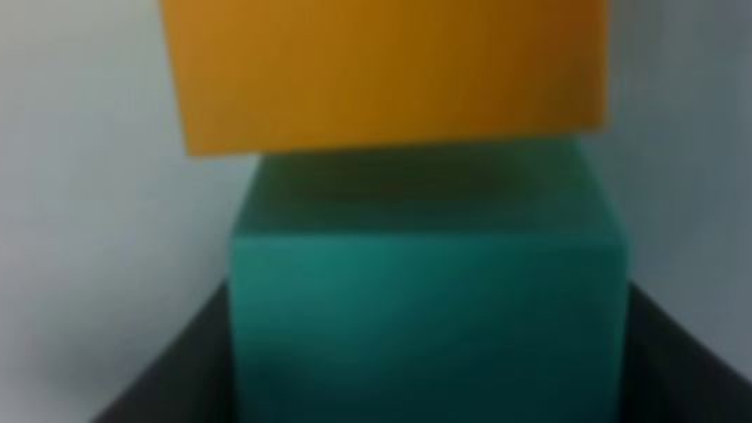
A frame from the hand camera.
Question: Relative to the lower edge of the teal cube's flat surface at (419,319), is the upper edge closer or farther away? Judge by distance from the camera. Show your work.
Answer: Normal (right, down, forward): [-0.03, 0.41, -0.91]
Result: Closer

